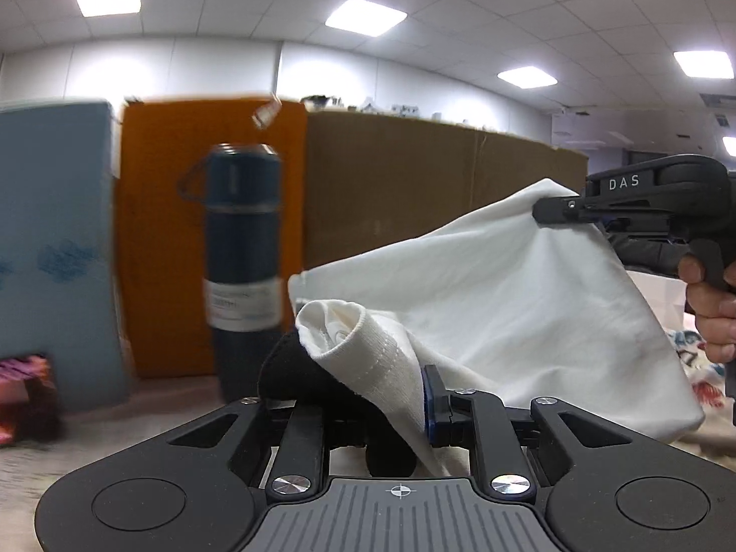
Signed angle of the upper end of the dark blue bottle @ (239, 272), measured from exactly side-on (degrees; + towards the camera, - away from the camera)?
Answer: 12
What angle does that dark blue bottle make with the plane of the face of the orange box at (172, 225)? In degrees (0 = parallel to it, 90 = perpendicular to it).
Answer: 1 degree
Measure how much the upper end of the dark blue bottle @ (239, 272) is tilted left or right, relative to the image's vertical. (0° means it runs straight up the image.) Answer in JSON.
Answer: {"direction": "none", "degrees": 0}
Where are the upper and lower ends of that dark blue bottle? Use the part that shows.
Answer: (246, 143) and (245, 401)
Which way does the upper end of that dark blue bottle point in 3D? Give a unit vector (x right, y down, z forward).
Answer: [0.07, -0.98, -0.18]
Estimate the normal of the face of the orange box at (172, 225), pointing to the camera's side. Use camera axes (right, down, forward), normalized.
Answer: [0.26, 0.18, -0.95]
